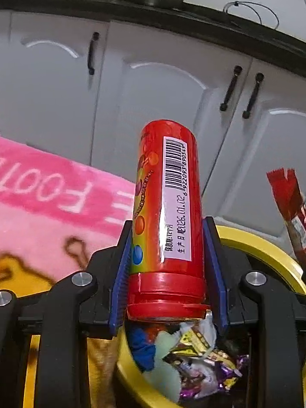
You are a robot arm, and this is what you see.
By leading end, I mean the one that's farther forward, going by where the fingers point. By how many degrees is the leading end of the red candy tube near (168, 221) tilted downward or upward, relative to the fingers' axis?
39 degrees upward.
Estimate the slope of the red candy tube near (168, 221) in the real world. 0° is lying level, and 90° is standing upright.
19 degrees.
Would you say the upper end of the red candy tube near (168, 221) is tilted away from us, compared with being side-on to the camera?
Yes.
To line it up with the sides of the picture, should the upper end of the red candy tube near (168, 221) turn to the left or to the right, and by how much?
0 degrees.
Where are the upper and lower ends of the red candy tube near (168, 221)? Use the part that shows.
(167, 120) and (168, 321)
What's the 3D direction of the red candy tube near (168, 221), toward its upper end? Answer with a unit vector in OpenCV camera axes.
(0.03, -0.89, 0.46)
